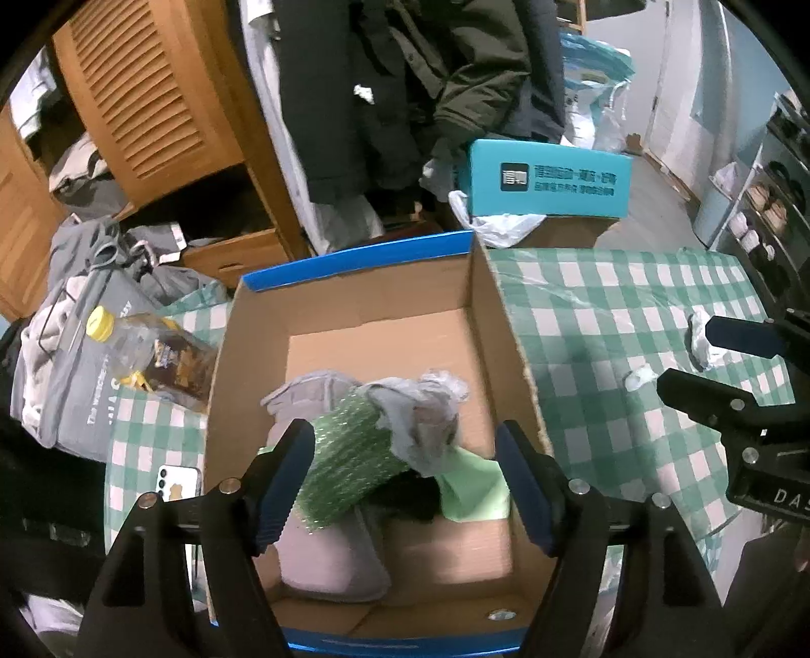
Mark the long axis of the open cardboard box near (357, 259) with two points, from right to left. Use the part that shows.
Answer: (473, 241) and (243, 286)
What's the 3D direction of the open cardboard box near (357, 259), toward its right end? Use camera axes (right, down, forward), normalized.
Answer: (0.98, -0.14, -0.10)
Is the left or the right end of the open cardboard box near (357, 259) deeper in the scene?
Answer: Left
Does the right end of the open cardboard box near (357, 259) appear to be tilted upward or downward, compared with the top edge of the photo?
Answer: Up
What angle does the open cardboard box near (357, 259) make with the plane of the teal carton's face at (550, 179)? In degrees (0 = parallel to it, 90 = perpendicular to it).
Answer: 3°
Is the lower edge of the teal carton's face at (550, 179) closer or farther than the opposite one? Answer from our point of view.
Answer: Farther
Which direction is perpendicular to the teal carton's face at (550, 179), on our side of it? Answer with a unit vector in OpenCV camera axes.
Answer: (0.07, 0.62, -0.79)
